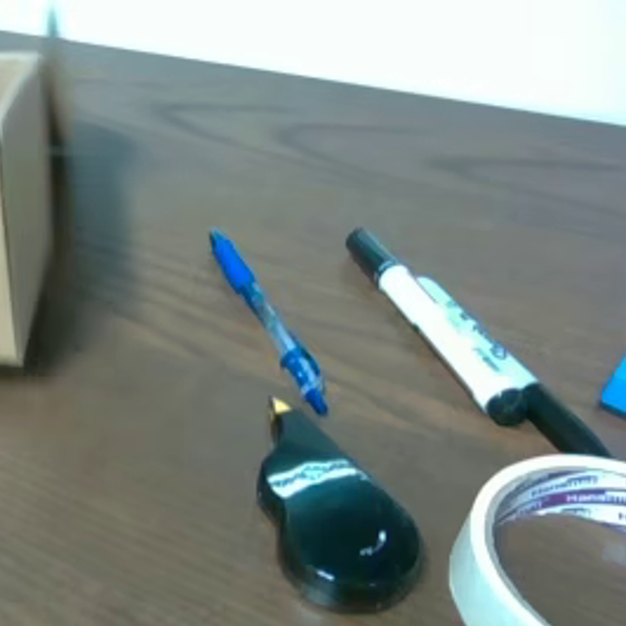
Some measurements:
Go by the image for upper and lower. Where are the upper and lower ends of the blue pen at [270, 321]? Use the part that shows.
[211, 233] and [330, 410]

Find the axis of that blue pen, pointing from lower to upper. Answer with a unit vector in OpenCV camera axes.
[-0.43, -0.60, 0.68]

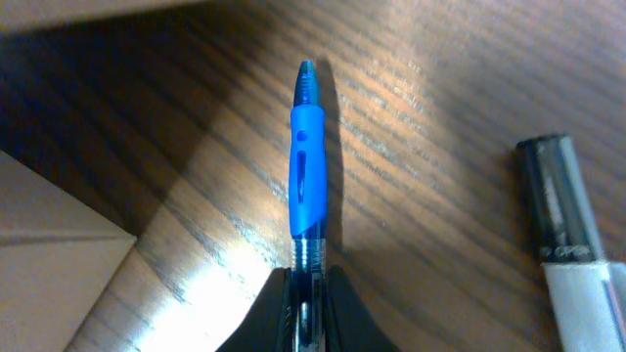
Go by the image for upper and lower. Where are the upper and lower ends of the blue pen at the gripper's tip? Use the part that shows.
[307, 61] and [308, 351]

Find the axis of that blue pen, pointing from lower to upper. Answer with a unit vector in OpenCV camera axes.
[-0.01, -0.98, 0.20]

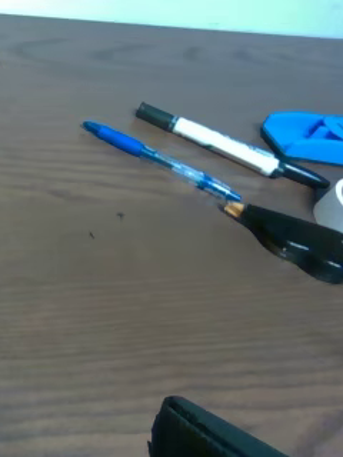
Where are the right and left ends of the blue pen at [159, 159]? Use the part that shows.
[241, 199] and [83, 123]

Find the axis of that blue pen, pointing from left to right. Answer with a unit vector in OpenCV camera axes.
[0.86, 0.50, 0.12]

